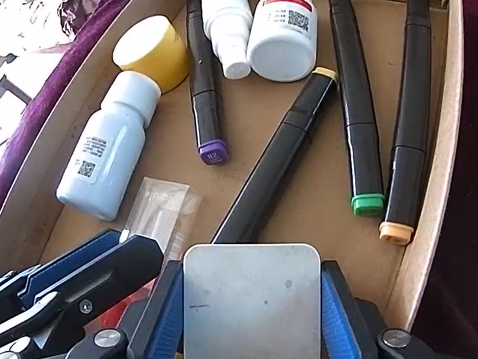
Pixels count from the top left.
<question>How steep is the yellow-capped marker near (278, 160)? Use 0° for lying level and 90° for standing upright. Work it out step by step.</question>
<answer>Ends: lower (228, 252); upper (327, 68)
Axis, upper to lower (right, down, forward): [-0.48, 0.86, -0.18]
Up: [-0.33, -0.40, -0.85]
Result: 2°.</answer>
